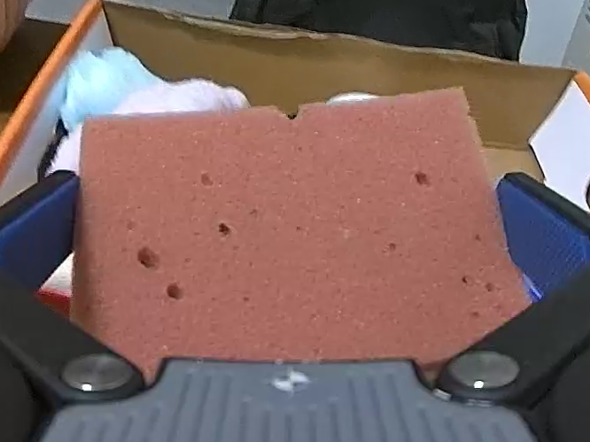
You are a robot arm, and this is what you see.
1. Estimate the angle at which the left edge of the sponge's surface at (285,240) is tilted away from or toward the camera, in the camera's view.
1 degree toward
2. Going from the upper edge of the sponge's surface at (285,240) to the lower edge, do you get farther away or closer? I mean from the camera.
Closer
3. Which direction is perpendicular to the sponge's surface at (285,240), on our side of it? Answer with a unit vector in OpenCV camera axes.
(0.03, -0.42, -0.91)
